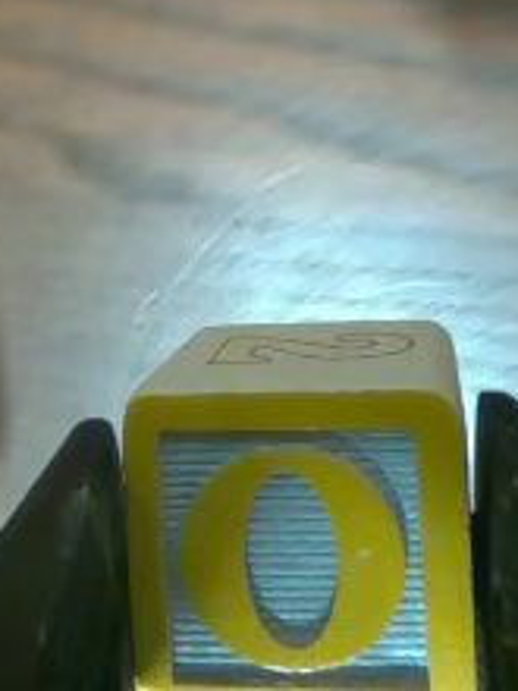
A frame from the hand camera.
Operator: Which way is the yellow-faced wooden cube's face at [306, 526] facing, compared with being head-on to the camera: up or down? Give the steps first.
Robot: Normal (right, down, forward): x=-0.15, y=0.16, z=-0.98
Result: Down.
